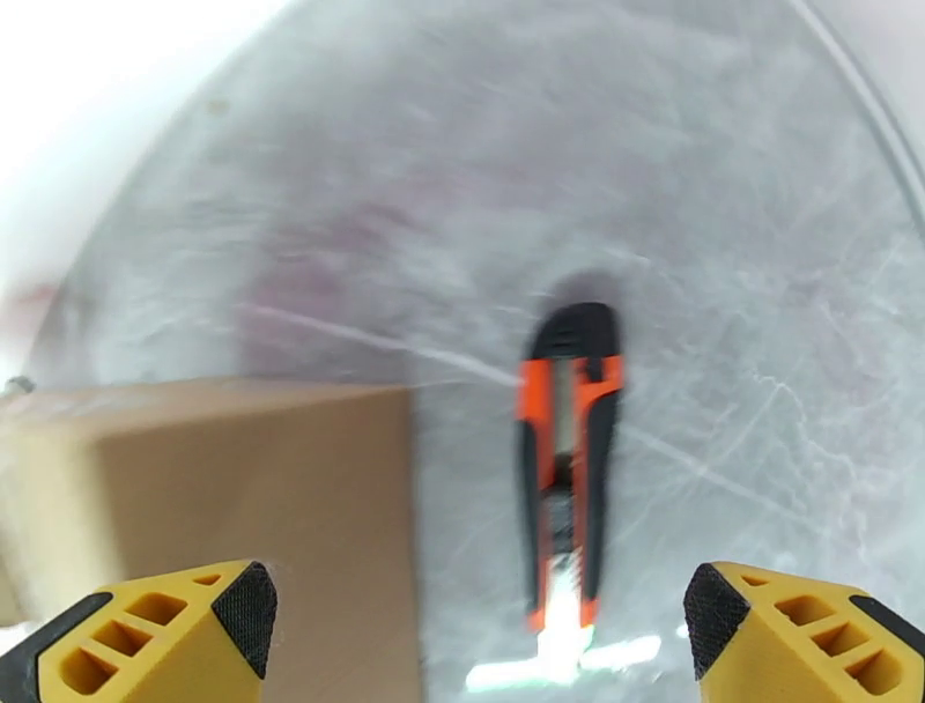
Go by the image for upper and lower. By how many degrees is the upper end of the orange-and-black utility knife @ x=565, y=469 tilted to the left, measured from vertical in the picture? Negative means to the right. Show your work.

Ends: upper x=569, y=301; lower x=554, y=633
Result: -3

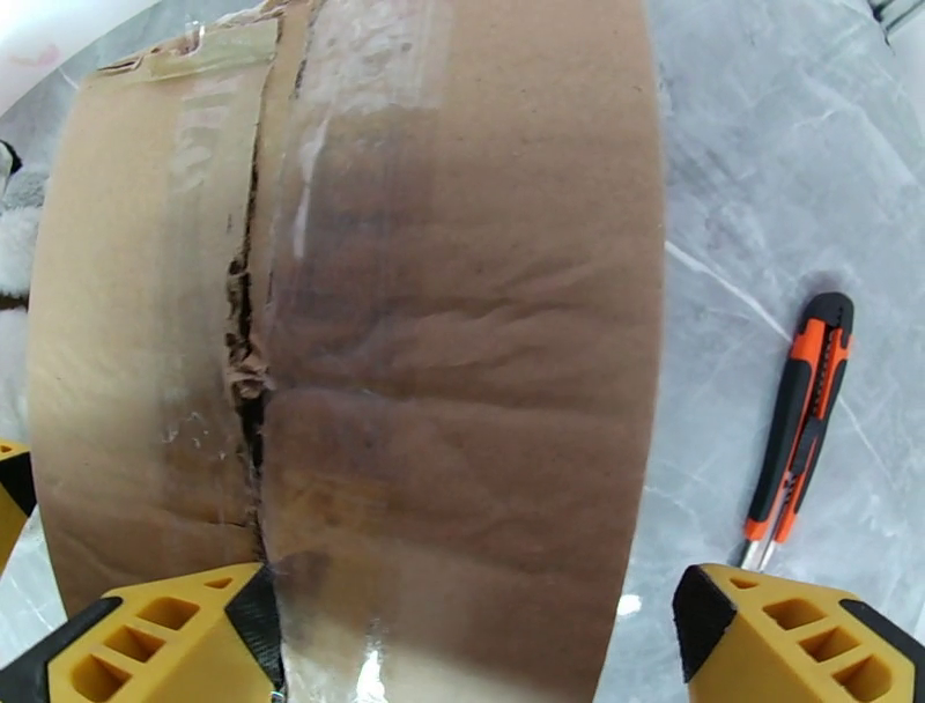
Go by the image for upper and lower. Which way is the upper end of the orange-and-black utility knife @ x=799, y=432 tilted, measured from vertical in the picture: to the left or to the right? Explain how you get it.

Ends: upper x=830, y=290; lower x=748, y=570
Result: to the right

